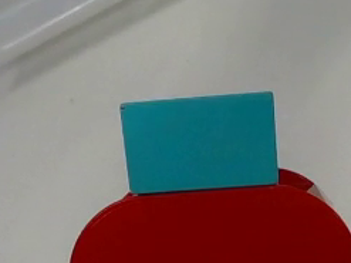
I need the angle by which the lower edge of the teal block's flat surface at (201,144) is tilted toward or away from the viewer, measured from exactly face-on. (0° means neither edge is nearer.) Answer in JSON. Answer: {"direction": "away", "degrees": 8}
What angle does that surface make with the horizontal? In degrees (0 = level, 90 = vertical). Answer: 33 degrees
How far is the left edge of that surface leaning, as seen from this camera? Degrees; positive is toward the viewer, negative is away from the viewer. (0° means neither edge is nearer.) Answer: -7
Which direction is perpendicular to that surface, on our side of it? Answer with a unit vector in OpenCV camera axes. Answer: [-0.16, 0.11, -0.98]
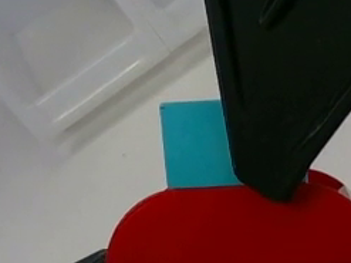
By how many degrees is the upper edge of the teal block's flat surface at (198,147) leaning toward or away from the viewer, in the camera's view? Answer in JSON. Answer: {"direction": "away", "degrees": 1}
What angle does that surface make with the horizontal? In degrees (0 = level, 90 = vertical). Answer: 31 degrees
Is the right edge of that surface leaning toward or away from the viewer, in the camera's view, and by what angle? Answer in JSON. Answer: {"direction": "toward", "degrees": 13}
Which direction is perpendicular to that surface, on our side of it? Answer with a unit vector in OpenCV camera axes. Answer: [-0.26, -0.04, -0.96]
